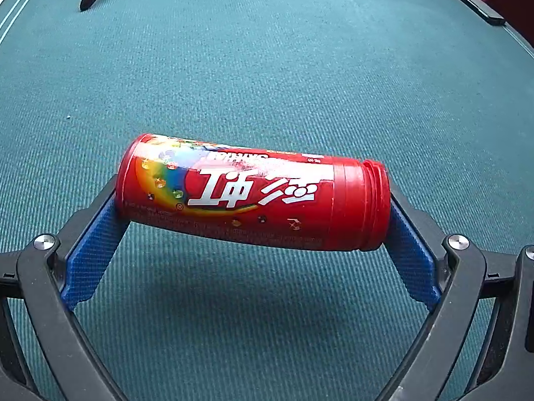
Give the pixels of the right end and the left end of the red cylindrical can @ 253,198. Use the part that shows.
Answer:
389,210 and 118,171
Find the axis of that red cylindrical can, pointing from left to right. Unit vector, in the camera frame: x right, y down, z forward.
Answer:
x=0.99, y=0.14, z=0.02
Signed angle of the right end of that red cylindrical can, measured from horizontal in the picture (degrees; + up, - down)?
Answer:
-8
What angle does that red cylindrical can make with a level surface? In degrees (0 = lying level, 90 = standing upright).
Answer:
4 degrees
